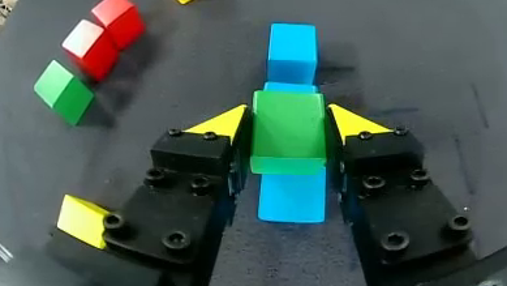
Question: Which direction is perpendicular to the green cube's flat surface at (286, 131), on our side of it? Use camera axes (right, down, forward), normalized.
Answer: (-0.08, -0.31, -0.95)

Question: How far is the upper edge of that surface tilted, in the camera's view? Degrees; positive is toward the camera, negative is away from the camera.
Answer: -20

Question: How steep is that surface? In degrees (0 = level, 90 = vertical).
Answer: 0 degrees

